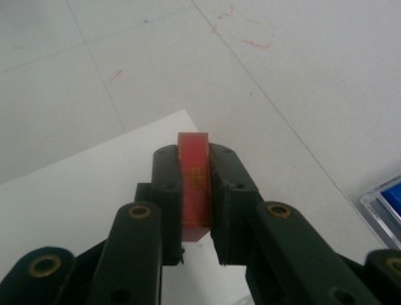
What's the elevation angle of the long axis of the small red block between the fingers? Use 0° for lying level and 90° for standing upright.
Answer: 3°
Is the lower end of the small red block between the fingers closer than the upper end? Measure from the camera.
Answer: yep
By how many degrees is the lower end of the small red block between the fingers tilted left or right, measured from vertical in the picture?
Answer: right by 2°
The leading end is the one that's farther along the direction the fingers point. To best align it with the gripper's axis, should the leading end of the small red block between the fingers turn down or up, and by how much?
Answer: turn it down by 43°
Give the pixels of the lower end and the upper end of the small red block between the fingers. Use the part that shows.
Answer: (x=197, y=240) and (x=194, y=132)
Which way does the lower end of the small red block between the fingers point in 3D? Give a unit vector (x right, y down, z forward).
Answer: x=0.03, y=0.88, z=-0.48
